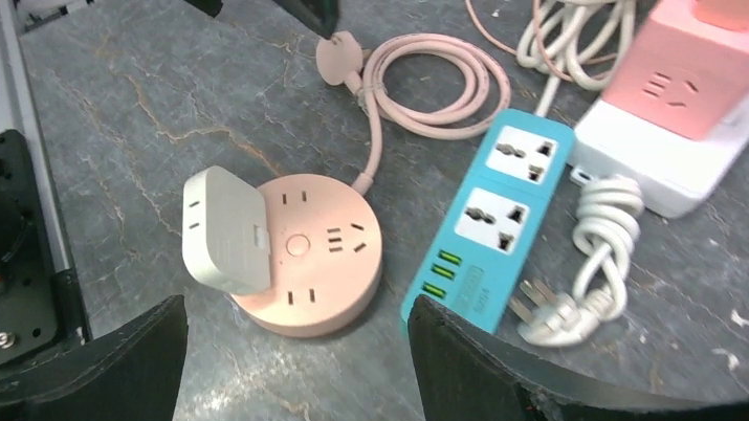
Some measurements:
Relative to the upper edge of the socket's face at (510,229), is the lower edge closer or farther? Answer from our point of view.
closer
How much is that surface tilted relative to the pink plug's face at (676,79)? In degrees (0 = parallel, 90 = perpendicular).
88 degrees
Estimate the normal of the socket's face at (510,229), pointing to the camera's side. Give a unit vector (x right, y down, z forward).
x=-0.02, y=-0.47, z=-0.88
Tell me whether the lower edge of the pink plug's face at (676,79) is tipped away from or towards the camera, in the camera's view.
away
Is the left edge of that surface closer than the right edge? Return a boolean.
false
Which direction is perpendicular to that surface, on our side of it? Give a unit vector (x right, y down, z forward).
x=-0.59, y=0.70, z=-0.40
